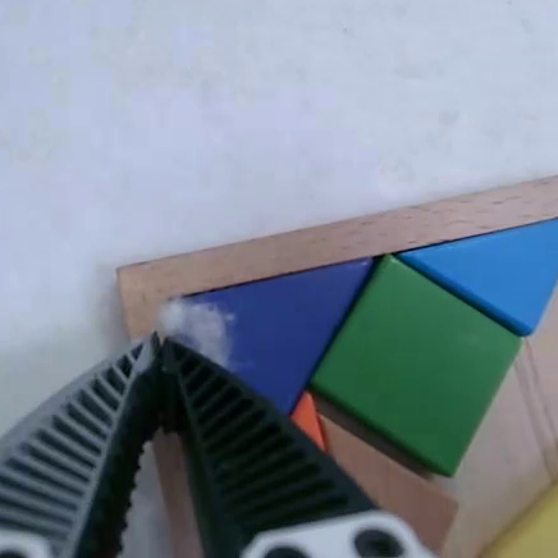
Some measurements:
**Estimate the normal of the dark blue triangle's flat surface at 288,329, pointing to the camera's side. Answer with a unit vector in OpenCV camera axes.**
x=0.22, y=-0.20, z=-0.96

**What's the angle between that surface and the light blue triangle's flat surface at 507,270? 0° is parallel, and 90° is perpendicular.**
1°

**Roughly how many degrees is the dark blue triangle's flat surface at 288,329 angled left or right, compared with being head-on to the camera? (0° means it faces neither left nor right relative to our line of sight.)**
Right by 13°

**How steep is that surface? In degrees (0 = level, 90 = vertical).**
1°

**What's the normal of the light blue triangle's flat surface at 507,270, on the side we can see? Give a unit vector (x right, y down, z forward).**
x=0.21, y=-0.22, z=-0.95

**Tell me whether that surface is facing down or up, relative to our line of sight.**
Up

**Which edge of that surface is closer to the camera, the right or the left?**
Left

